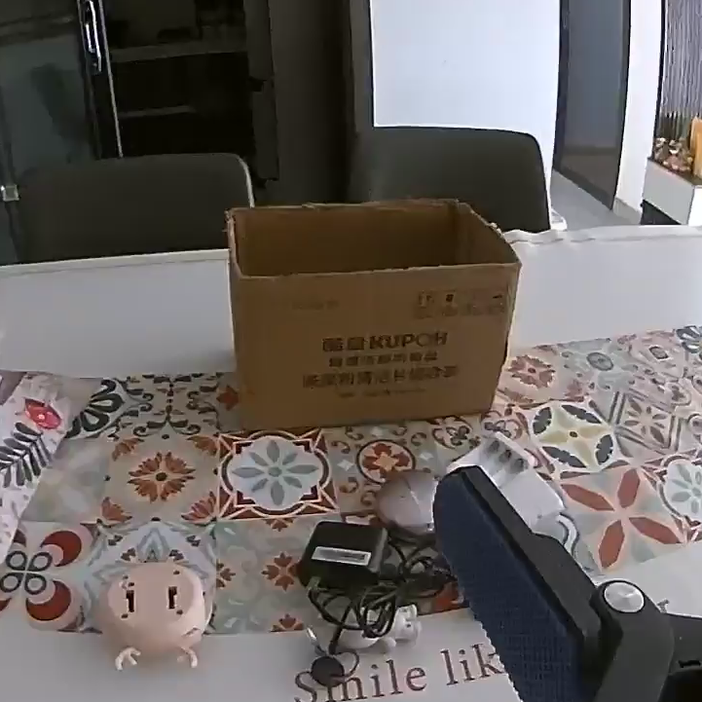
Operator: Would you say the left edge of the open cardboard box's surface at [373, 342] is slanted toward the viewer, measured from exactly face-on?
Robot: Yes
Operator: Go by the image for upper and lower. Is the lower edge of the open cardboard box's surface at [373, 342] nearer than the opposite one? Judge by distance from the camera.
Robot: No
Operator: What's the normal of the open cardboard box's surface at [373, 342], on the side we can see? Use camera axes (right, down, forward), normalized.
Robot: (0.14, 0.55, -0.82)
